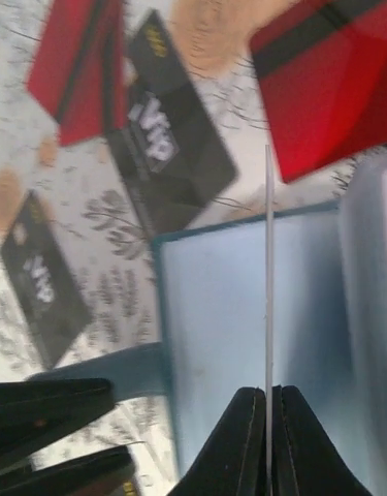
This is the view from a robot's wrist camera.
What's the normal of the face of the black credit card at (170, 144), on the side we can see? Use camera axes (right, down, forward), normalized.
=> x=-0.70, y=0.01, z=-0.71
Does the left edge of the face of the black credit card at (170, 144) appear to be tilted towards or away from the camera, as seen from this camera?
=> Away from the camera
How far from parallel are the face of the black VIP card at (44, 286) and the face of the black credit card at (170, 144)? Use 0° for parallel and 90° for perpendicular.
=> 0 degrees
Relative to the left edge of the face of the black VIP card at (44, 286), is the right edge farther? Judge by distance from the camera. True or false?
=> False
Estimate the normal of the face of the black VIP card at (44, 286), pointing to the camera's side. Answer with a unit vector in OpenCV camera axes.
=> x=-0.70, y=0.01, z=-0.71
